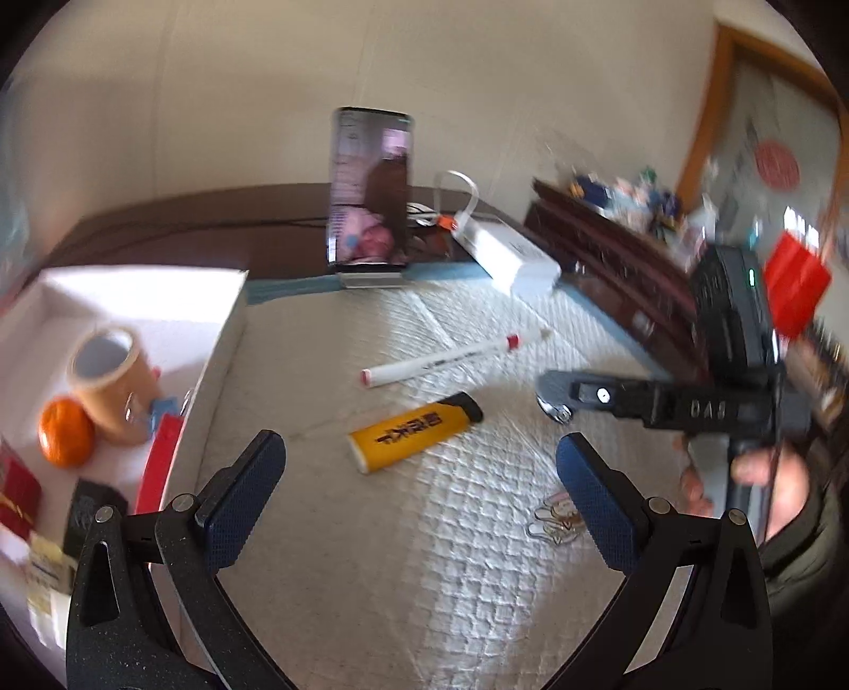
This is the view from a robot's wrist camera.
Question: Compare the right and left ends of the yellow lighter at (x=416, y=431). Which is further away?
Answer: The right end

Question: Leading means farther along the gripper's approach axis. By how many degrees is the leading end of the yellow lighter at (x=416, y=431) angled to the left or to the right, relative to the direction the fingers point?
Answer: 55 degrees to the right

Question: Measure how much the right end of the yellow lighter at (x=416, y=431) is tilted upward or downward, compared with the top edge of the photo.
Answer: 24 degrees upward

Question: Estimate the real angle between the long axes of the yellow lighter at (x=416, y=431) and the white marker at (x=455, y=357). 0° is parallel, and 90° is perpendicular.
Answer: 4 degrees

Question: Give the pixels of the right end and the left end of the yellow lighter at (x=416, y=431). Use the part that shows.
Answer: (x=477, y=402) and (x=353, y=457)

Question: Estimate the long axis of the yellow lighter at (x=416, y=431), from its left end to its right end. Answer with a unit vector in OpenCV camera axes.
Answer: x=0.80, y=-0.24, z=0.54

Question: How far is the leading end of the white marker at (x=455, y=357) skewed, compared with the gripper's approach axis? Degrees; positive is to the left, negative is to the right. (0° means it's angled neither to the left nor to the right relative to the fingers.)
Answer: -58

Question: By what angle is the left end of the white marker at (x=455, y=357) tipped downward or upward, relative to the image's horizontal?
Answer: 15 degrees downward

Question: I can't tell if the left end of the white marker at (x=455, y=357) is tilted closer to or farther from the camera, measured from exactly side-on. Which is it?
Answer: Closer to the camera

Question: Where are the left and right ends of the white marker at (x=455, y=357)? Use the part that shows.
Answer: (x=361, y=381) and (x=548, y=331)

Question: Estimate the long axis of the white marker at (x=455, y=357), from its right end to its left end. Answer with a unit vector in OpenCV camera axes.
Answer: x=-0.84, y=0.19, z=-0.52

